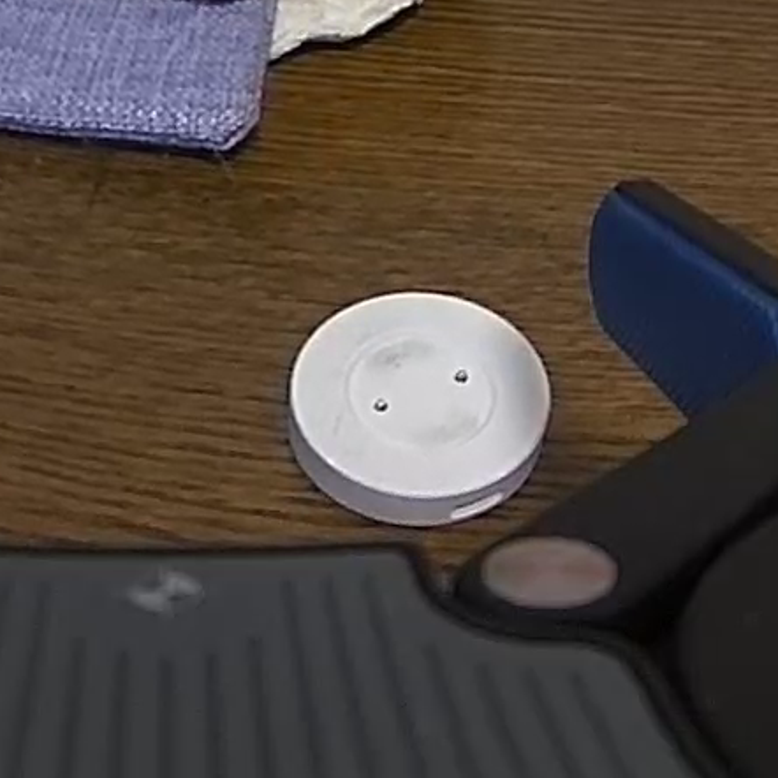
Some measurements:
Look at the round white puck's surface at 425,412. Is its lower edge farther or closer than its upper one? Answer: closer
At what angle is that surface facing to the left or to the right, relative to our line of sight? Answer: to the right by 7°
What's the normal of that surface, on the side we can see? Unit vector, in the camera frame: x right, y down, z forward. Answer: [0.08, -0.58, -0.81]
